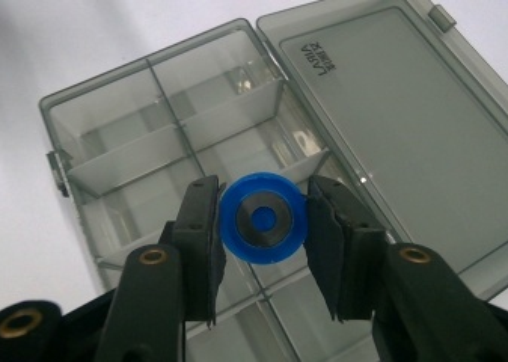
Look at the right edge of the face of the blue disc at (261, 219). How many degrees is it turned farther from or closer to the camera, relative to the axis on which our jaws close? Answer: Closer to the camera by 2 degrees
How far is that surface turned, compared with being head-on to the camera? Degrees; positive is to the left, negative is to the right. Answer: -3
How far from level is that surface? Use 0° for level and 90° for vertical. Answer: 21 degrees
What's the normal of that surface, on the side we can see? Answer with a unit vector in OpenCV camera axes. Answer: (0.03, 0.04, -1.00)
